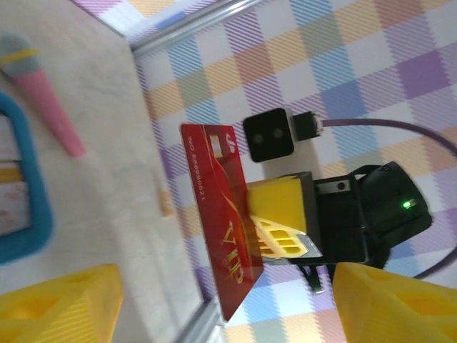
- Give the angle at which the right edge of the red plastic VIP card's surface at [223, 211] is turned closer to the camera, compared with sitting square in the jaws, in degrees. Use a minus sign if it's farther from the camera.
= -60
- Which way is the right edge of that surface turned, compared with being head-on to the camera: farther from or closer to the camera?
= Farther
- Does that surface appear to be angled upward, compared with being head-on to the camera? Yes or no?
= Yes
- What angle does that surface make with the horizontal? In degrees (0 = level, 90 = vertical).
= 15°
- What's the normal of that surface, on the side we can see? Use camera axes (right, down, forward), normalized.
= (0.87, -0.16, -0.46)
